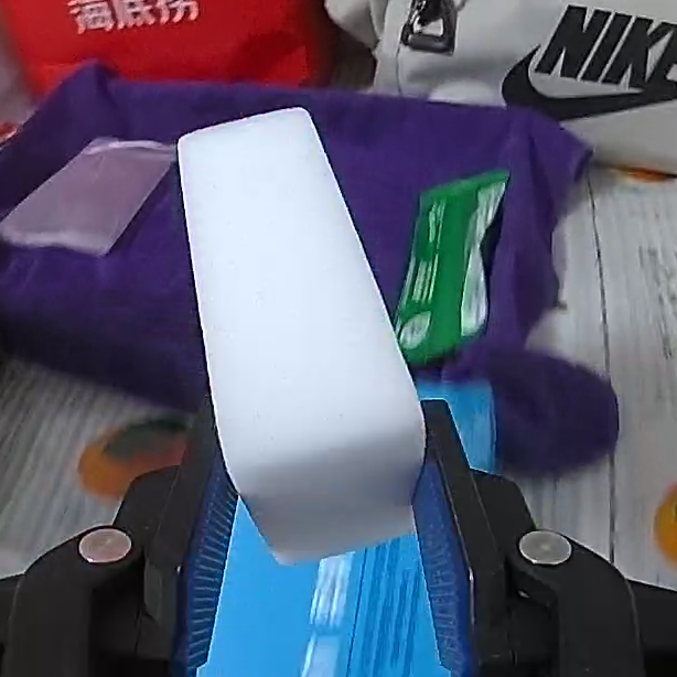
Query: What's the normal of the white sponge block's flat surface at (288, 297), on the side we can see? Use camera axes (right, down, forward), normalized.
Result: x=-0.13, y=-0.53, z=-0.84
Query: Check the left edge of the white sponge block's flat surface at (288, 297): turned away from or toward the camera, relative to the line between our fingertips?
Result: Away
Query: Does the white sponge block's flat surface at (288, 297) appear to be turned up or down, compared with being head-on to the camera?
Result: Up
